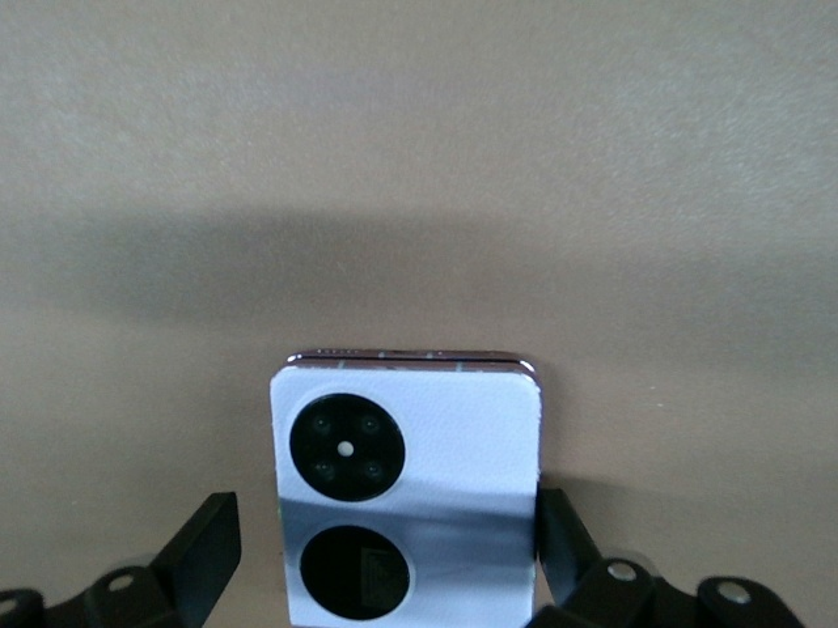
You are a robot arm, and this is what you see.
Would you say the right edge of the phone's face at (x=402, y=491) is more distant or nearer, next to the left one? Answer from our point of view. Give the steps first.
Normal (right, down, forward): x=-0.11, y=0.19, z=-0.98
Result: nearer
